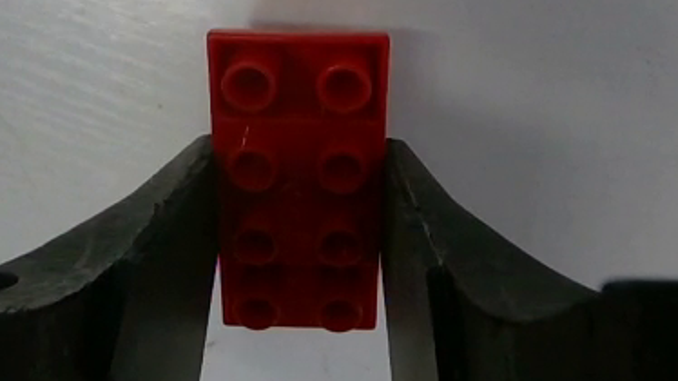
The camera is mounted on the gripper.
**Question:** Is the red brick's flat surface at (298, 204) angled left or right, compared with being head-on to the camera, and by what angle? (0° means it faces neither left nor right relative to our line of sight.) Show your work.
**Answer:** Normal (right, down, forward): (-0.01, 0.45, -0.89)
Result: 4° left

